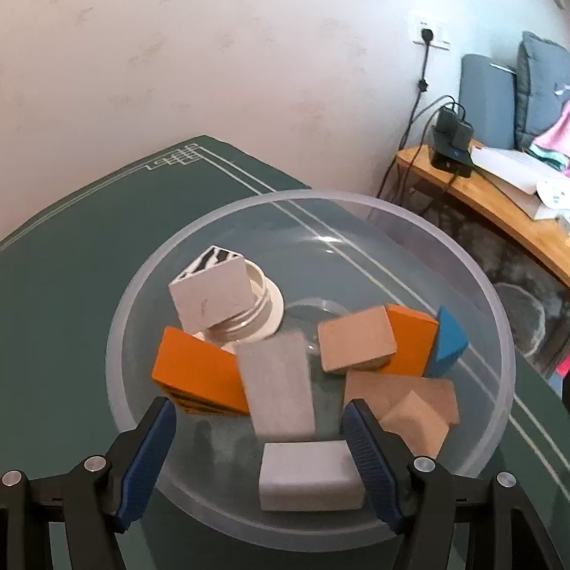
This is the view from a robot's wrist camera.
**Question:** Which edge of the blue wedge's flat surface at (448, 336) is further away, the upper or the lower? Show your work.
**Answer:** Normal (right, down, forward): (0.02, -0.64, -0.77)
Result: upper

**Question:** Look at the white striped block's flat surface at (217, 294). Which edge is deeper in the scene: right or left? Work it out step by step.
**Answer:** Normal (right, down, forward): (0.58, 0.19, -0.79)
Result: right

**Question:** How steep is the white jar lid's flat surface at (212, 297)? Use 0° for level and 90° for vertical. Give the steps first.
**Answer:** Normal (right, down, forward): (0.58, 0.20, -0.79)
Up: (-0.05, -0.68, -0.73)
Result: 65 deg

